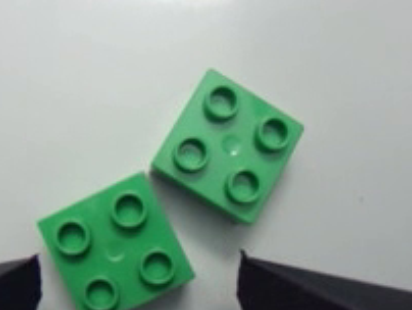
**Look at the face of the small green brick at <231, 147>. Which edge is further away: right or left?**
Right.

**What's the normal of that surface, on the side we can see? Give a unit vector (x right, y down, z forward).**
(0.13, -0.11, -0.98)

